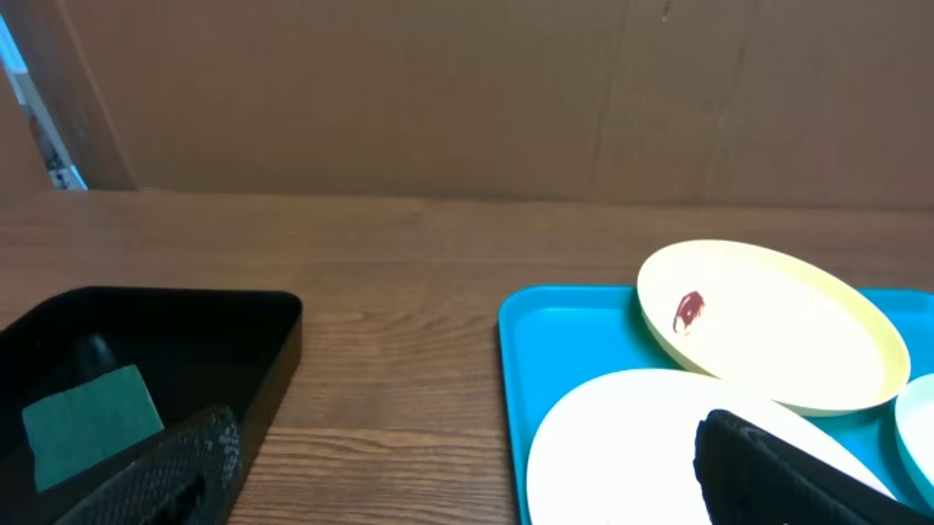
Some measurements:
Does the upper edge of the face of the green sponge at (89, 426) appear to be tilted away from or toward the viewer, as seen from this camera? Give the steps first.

Normal (right, down, forward): x=0.11, y=-0.85, z=-0.52
Result: Away.

